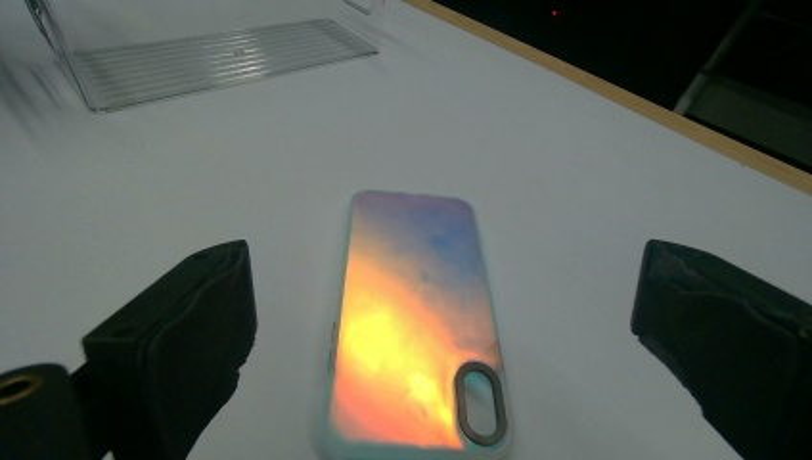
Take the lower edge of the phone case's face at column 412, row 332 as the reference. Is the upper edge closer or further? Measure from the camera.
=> Further.
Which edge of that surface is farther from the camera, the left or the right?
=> Right.
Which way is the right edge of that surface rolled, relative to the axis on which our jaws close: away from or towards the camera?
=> Away.
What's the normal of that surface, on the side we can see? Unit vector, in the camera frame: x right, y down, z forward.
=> (0.16, -0.70, -0.70)
